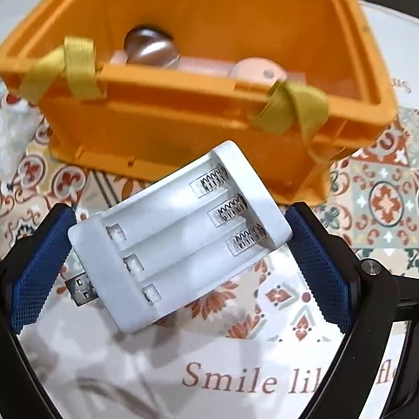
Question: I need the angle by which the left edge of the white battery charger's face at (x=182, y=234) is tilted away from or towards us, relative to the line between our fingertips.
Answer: 0 deg

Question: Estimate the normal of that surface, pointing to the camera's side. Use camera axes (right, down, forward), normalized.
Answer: (0.10, -0.19, -0.98)

